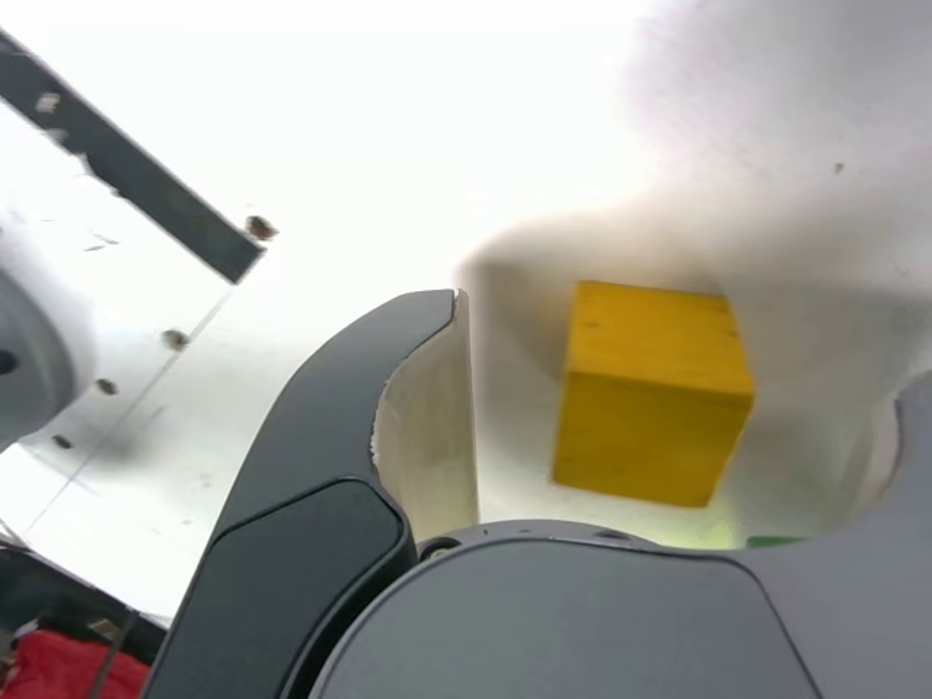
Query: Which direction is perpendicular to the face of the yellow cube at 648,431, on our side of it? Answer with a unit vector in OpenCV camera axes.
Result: [-0.20, 0.52, -0.83]
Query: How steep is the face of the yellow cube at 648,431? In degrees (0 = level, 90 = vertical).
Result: 5 deg
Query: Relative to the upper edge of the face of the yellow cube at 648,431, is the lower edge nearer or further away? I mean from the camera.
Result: further away
